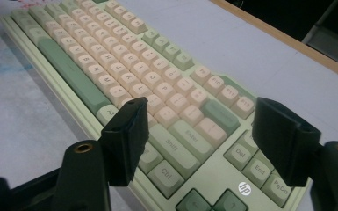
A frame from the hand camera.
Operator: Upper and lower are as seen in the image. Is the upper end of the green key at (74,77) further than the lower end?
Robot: yes
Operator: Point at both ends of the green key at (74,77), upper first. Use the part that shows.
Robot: (41,39) and (102,108)
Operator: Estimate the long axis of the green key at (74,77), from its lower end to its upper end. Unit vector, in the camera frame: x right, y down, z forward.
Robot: [-0.68, -0.62, 0.40]
